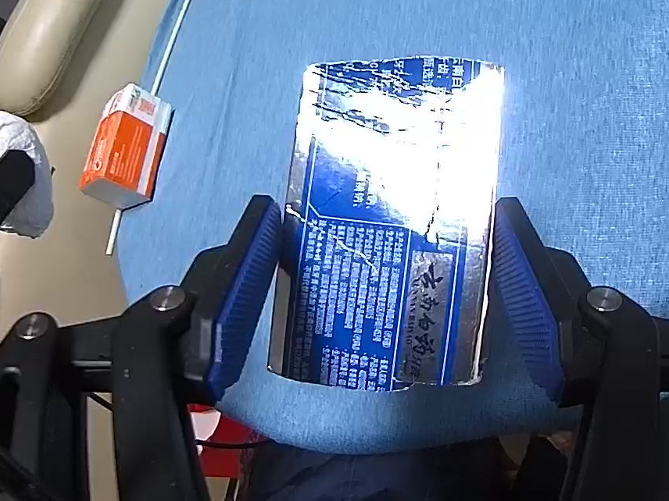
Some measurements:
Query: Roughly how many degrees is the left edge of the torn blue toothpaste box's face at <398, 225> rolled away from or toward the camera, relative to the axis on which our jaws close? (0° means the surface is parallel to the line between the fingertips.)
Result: 9° away.
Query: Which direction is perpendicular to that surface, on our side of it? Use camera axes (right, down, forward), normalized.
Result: x=-0.24, y=0.03, z=-0.97
